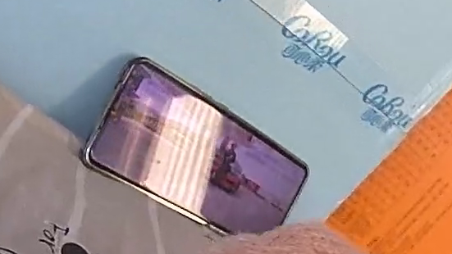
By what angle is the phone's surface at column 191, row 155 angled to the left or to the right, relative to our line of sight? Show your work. Normal (right, down, forward): [0.54, 0.06, -0.84]
Result: 30 degrees right.
